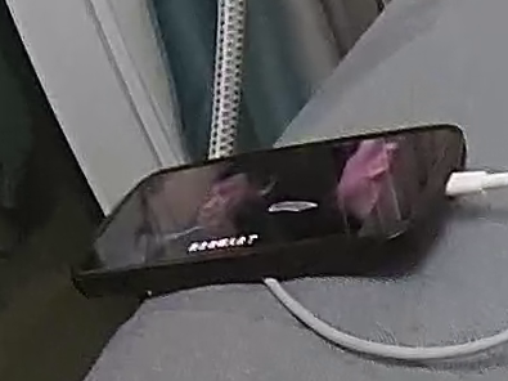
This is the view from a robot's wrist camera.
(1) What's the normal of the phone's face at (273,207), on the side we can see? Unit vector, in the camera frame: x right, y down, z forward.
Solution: [-0.37, -0.82, -0.44]
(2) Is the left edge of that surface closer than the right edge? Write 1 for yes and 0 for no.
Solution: 0
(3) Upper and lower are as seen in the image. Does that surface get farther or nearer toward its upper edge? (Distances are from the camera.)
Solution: farther
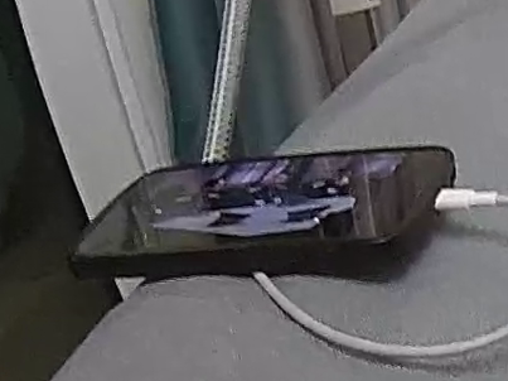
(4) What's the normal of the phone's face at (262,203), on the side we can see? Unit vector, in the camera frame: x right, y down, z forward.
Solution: [-0.28, -0.87, -0.41]
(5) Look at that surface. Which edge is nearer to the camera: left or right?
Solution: right
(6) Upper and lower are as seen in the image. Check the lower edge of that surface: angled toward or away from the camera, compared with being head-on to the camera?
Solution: toward
